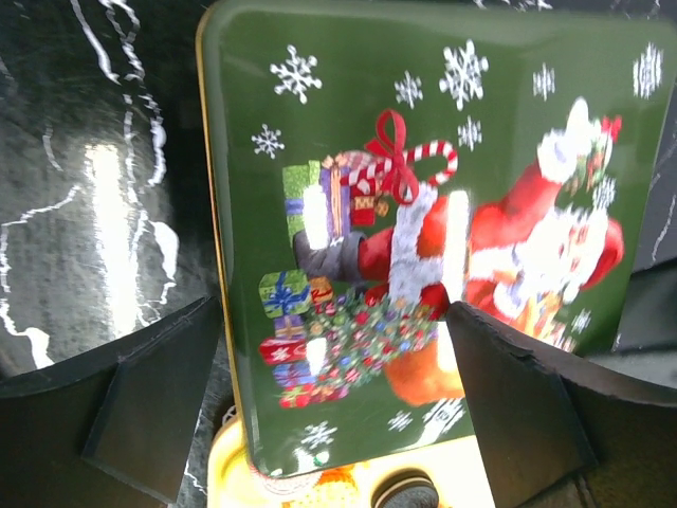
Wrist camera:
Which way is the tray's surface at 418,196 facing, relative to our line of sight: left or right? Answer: Right
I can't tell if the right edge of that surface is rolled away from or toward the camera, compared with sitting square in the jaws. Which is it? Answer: Away
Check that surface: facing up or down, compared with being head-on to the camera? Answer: Down
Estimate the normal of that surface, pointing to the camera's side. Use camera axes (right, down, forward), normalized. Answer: (0.28, 0.30, -0.91)
